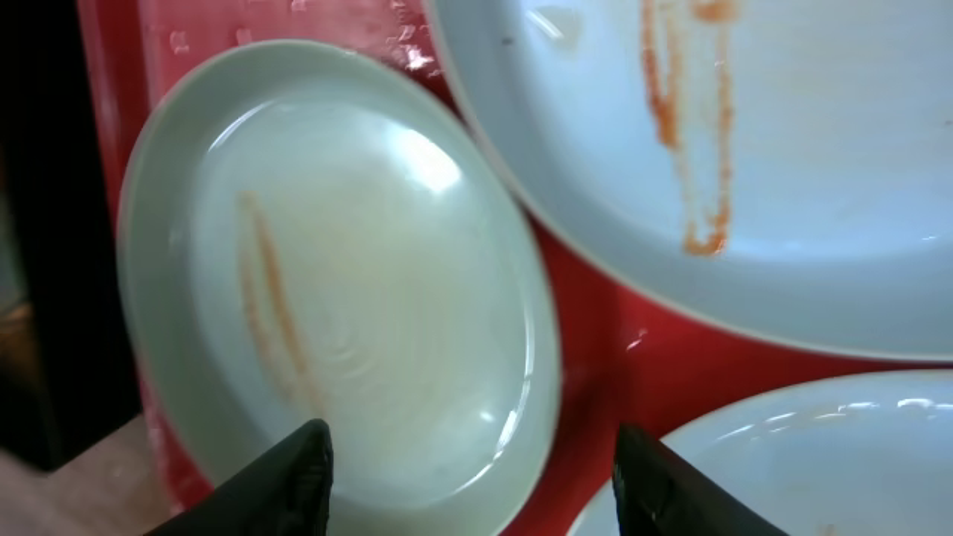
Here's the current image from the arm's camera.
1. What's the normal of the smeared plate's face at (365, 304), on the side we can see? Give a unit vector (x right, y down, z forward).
[-0.40, 0.18, -0.90]
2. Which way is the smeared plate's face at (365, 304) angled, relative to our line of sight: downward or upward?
downward
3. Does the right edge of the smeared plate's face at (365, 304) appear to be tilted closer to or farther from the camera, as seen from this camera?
closer to the camera
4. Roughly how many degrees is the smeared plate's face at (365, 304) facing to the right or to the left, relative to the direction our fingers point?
24 deg to the left
